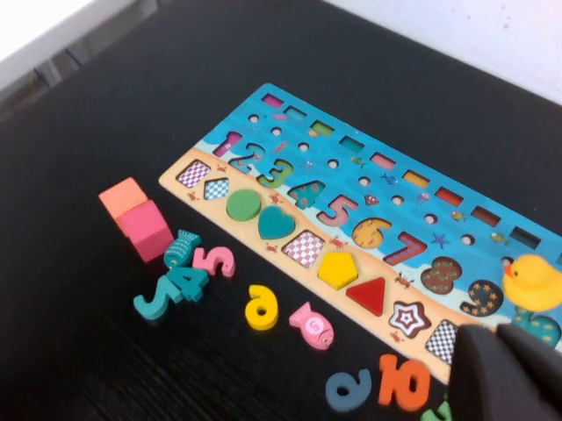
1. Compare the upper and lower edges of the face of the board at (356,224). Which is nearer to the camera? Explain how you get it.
Normal (right, down, forward): (-0.06, -0.56, -0.83)
Result: Lower
